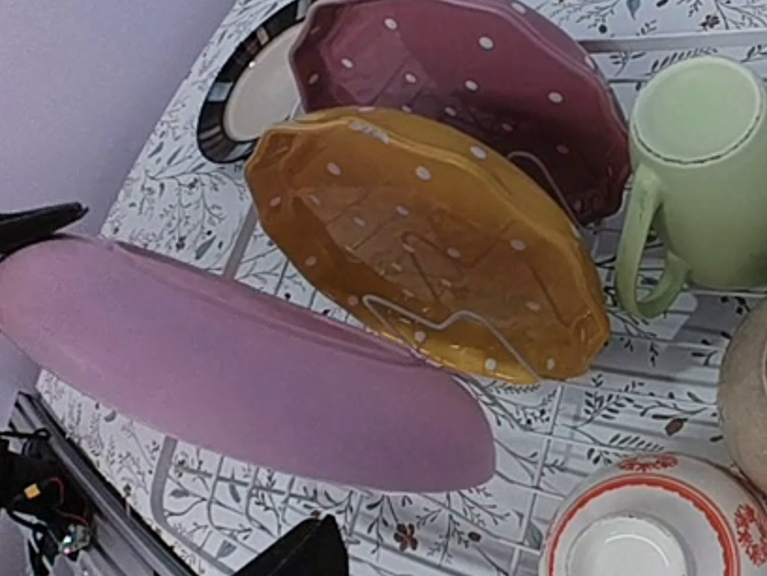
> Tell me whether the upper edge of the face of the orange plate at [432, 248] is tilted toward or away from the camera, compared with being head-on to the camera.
Toward the camera
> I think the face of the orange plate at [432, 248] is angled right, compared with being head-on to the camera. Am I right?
No
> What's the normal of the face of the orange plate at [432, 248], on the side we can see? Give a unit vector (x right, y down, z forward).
x=-0.49, y=0.75, z=-0.44
